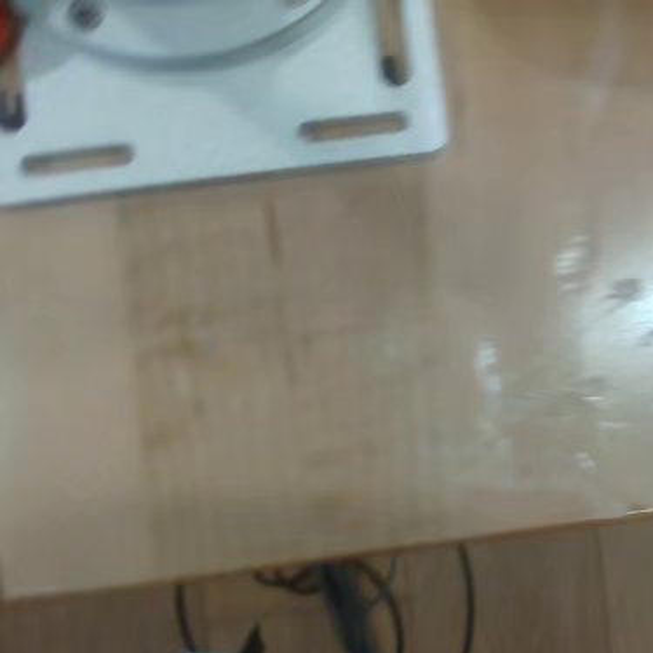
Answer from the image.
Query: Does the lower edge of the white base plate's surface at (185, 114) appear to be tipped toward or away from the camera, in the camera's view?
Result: Toward the camera
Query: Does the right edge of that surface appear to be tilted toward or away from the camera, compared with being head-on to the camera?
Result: Toward the camera
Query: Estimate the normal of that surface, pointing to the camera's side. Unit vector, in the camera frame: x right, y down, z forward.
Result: x=-0.10, y=-0.07, z=-0.99
